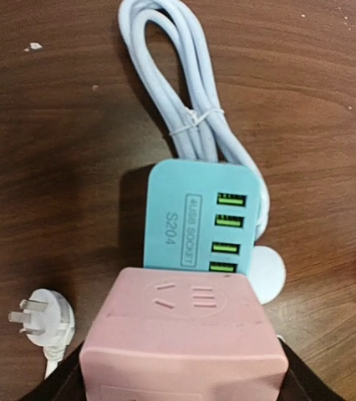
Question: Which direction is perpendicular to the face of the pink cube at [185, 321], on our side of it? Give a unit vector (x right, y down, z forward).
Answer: (0.06, -0.98, -0.17)

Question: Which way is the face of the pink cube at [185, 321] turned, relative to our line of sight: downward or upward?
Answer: Upward.

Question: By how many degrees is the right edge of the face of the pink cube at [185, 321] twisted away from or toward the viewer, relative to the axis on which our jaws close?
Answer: 4° away from the viewer.

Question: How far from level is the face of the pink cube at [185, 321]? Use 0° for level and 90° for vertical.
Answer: 83°.

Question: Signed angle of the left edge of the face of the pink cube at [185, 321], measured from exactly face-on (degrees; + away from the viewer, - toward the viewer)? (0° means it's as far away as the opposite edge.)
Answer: -8

